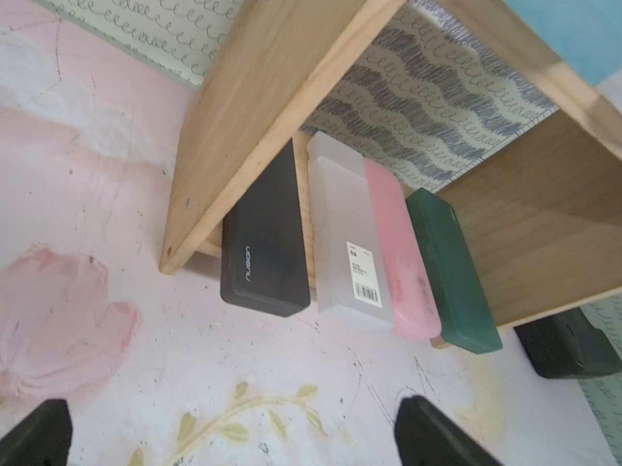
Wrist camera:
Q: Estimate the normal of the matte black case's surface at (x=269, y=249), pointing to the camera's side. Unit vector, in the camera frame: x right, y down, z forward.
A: x=0.63, y=-0.48, z=-0.61
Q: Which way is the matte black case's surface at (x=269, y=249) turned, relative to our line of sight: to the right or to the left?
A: right
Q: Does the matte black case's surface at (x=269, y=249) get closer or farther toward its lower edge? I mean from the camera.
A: closer
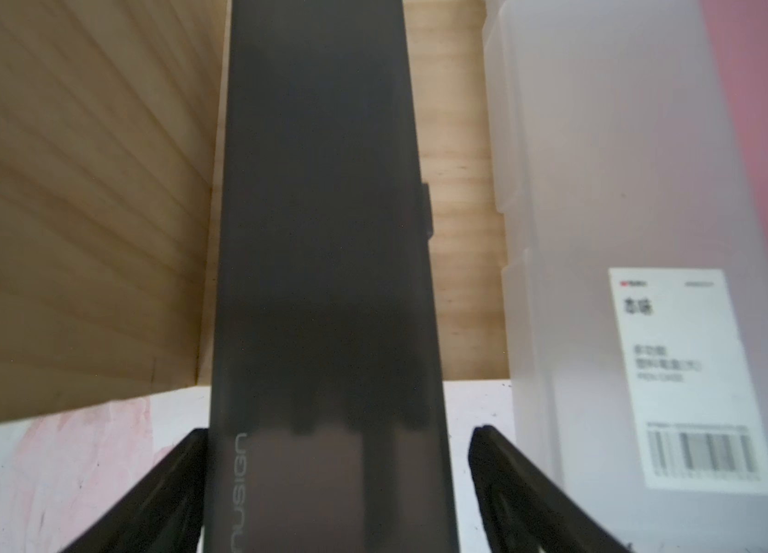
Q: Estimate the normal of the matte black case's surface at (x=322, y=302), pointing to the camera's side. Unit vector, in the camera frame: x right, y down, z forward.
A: x=0.09, y=-0.21, z=-0.97
